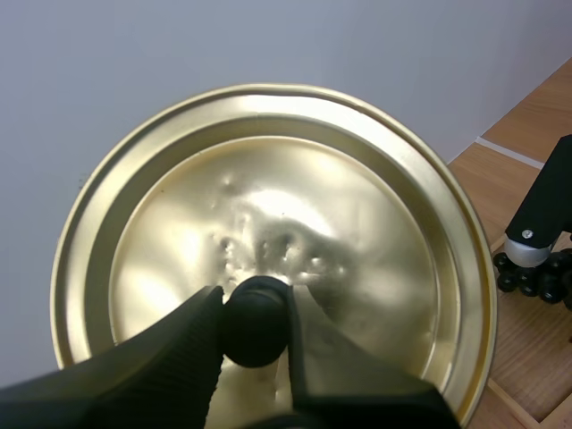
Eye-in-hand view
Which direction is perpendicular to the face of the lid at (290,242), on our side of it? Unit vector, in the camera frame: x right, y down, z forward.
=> [-0.12, -0.01, -0.99]
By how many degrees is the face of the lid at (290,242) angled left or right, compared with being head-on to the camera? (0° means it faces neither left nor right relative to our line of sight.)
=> 6° left.
